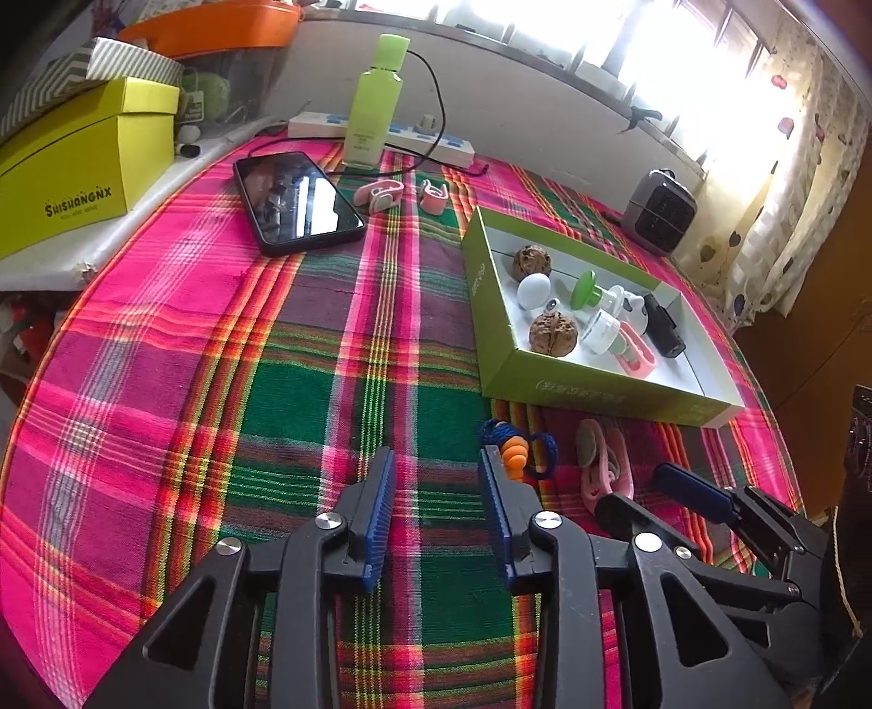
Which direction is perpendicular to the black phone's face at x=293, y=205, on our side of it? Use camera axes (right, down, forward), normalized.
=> (0.31, -0.58, -0.76)
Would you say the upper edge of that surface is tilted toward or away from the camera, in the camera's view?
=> Away from the camera.
